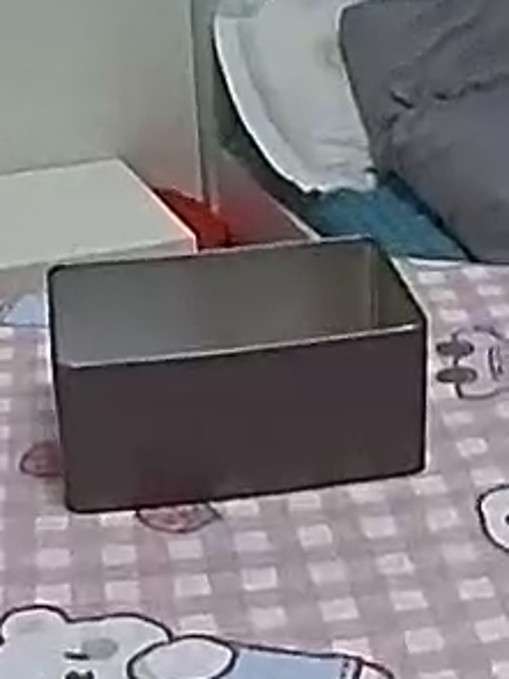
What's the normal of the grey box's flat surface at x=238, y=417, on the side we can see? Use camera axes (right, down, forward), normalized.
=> [0.17, 0.44, -0.88]
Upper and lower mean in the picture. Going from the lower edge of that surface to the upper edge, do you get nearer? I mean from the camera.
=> Yes
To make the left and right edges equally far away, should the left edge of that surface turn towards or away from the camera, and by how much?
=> Turn it away from the camera by 10°
